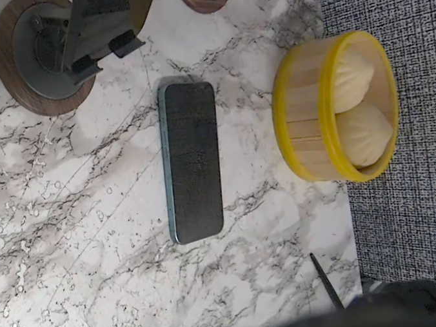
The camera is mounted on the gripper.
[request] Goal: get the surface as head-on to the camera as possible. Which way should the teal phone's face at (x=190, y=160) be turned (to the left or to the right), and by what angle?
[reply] Turn it left by 48 degrees.
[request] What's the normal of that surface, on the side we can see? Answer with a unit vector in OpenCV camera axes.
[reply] [0.78, 0.00, -0.63]
